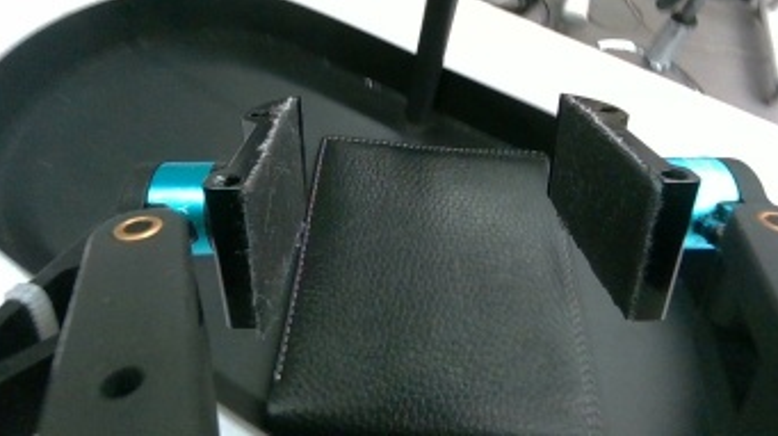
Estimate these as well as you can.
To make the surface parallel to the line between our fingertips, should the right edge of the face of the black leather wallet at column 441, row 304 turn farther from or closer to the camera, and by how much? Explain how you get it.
Normal (right, down, forward): x=0.08, y=-0.59, z=-0.80
Line between the fingertips: x=1.00, y=0.01, z=0.01
Result: Turn it closer to the camera by 4 degrees.
